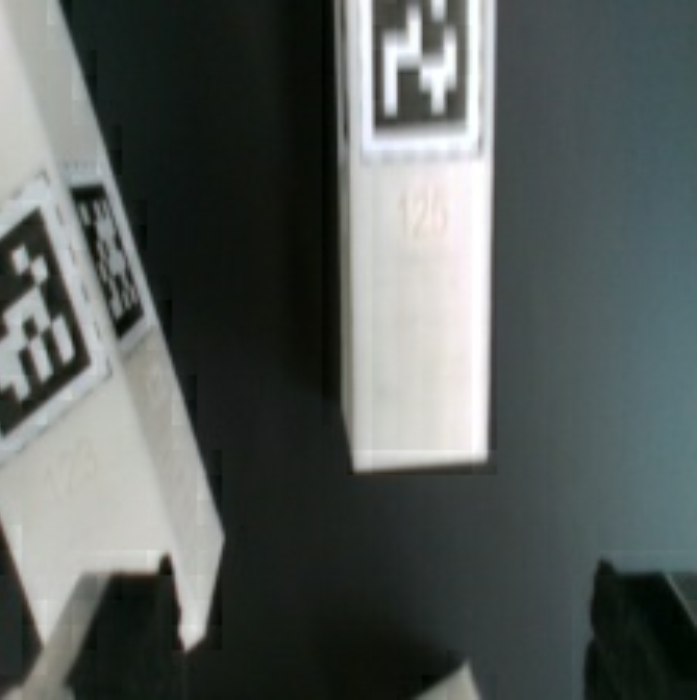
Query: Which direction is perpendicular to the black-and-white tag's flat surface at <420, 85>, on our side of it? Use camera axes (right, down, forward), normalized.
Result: [0.09, 0.23, -0.97]
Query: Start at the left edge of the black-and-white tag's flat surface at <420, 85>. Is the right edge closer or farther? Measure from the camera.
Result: farther
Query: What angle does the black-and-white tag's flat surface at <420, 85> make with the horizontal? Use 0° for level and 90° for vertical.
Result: 2 degrees
